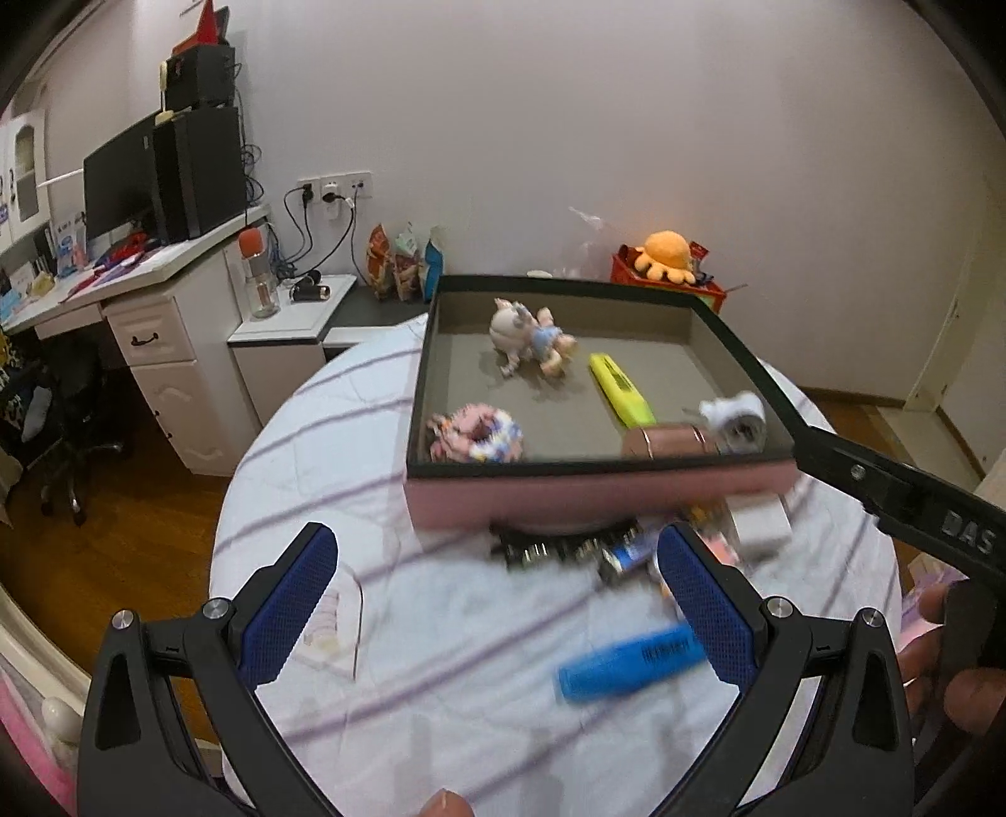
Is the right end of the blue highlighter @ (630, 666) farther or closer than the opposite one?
farther
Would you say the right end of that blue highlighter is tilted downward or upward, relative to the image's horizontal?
upward
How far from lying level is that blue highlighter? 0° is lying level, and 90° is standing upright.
1°
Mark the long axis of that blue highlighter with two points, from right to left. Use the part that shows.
(699, 638) and (559, 688)
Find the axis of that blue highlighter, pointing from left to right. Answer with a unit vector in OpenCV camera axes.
(0.97, -0.07, 0.23)
